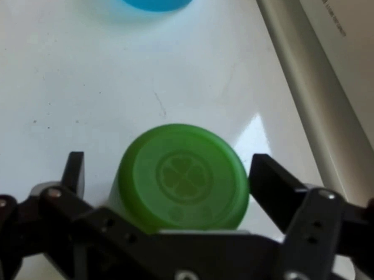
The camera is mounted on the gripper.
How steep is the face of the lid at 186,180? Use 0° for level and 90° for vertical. 4 degrees
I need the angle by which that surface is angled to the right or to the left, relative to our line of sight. Right by 12 degrees
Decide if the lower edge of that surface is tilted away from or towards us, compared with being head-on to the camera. Towards
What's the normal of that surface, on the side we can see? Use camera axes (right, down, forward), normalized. x=0.20, y=-0.45, z=-0.87
